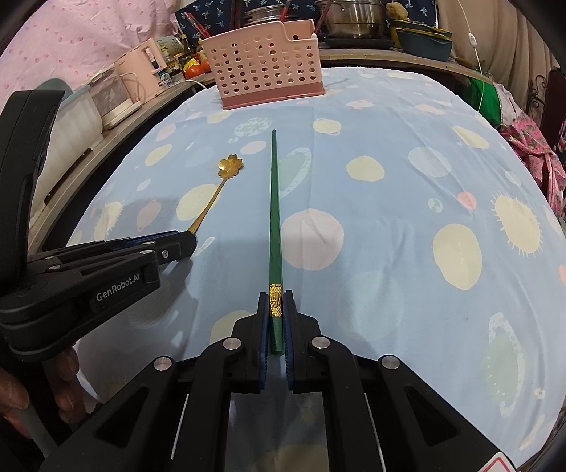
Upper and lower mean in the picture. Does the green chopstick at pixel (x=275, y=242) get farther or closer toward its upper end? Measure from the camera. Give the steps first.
Ends: upper (x=273, y=129); lower (x=276, y=355)
Axis, lower to upper (right, down, forward): x=-0.03, y=-0.77, z=0.63
Result: Farther.
